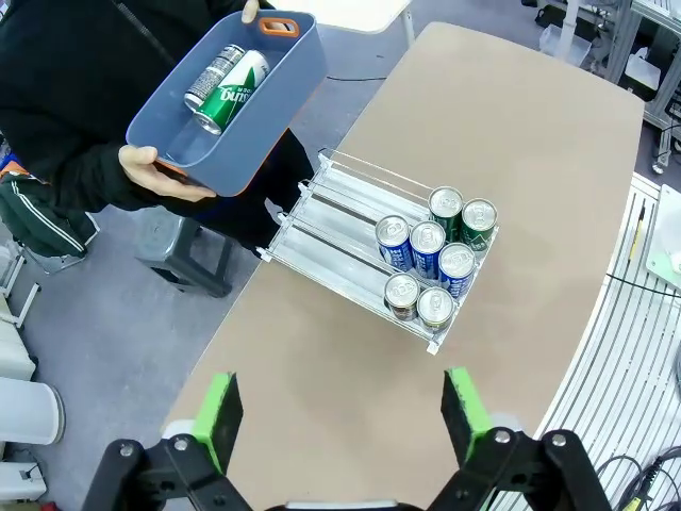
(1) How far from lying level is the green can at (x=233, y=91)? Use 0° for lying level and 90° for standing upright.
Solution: 0°
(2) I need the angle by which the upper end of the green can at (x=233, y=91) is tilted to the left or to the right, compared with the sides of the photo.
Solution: right by 39°
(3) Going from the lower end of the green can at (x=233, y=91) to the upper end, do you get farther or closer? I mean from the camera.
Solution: farther
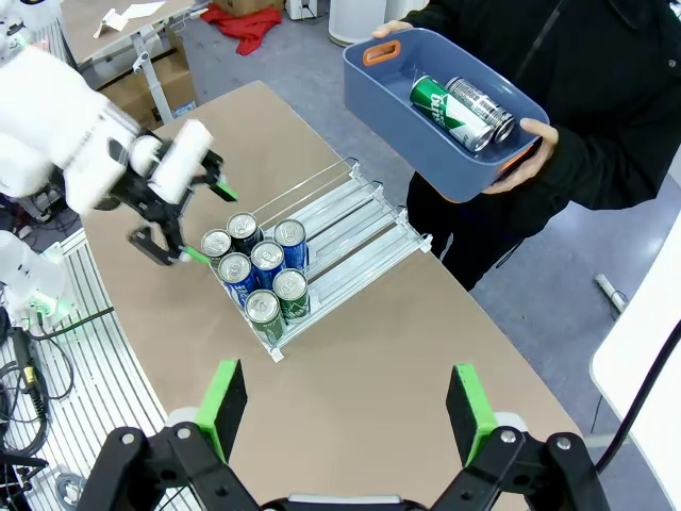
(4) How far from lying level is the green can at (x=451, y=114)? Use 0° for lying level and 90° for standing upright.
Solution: 1°
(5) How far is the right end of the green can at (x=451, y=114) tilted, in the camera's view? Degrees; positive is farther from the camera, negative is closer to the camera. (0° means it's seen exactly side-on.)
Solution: -21
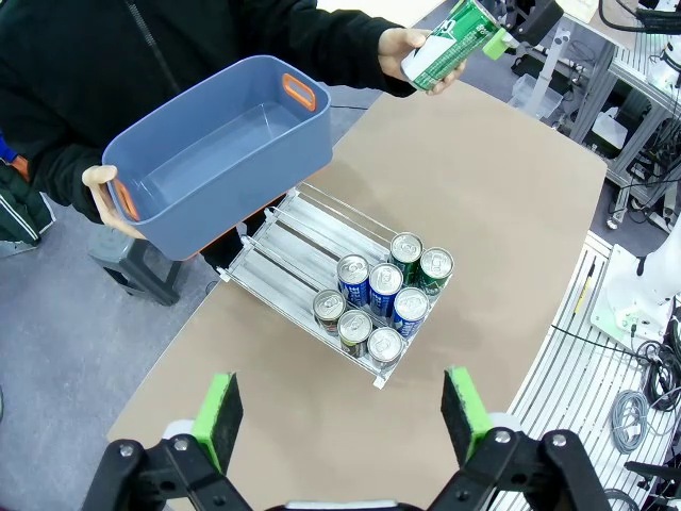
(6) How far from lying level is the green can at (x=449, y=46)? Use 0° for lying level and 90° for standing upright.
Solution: 50°
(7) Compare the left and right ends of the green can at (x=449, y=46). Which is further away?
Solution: left
